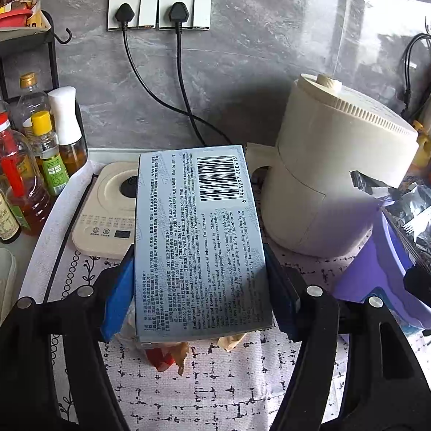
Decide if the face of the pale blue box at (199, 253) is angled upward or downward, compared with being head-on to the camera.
upward
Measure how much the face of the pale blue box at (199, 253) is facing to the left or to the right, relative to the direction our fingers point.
1° to the left
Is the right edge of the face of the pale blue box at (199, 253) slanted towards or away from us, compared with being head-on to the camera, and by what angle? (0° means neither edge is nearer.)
0°
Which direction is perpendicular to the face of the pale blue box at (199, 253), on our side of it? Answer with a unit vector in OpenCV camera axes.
[0.06, -0.38, -0.92]
